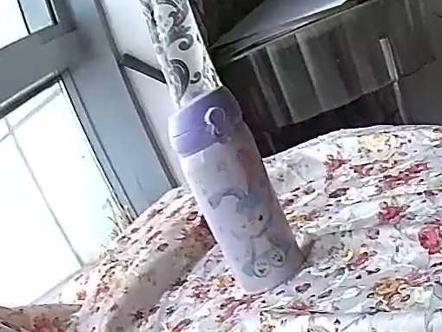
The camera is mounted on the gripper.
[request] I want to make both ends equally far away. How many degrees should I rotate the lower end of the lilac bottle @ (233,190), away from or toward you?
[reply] turn it toward me by 15 degrees
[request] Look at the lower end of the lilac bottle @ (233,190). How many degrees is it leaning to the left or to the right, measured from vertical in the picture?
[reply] to the right by 23 degrees
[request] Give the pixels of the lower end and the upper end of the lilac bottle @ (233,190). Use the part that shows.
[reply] (276,285) and (196,96)
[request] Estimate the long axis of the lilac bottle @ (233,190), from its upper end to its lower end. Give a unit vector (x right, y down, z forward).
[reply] x=0.43, y=0.88, z=0.20
